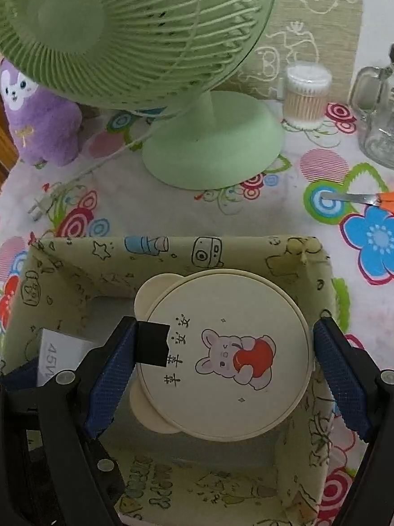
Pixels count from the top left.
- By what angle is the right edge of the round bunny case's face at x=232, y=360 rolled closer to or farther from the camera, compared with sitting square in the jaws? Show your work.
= Normal (right, down, forward): (-0.05, -0.32, -0.94)
Line between the fingertips: (0.99, 0.01, -0.11)
Result: 3 degrees farther
